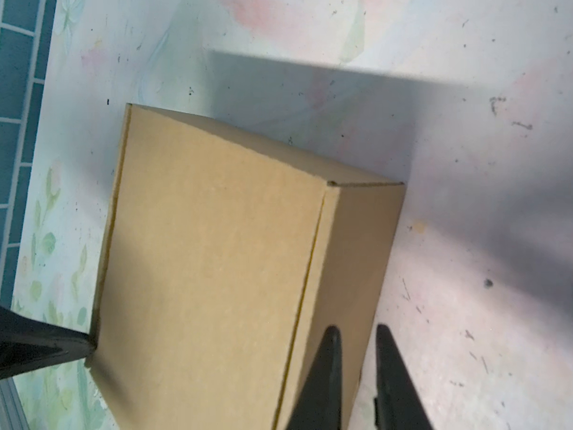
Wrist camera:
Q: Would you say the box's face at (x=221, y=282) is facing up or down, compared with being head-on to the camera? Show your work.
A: Normal (right, down, forward): (-0.67, 0.07, -0.74)
Result: down
